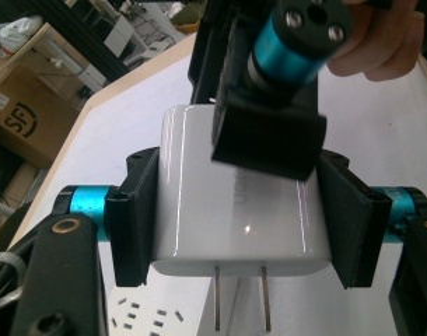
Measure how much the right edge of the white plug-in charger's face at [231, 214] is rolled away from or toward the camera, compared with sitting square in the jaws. 0°
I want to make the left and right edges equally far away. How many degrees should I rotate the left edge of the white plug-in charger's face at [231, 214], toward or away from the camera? turn it 4° away from the camera
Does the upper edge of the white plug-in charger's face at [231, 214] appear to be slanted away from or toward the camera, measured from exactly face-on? away from the camera
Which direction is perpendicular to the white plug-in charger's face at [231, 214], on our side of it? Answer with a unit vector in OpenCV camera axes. [0.02, -0.52, -0.86]
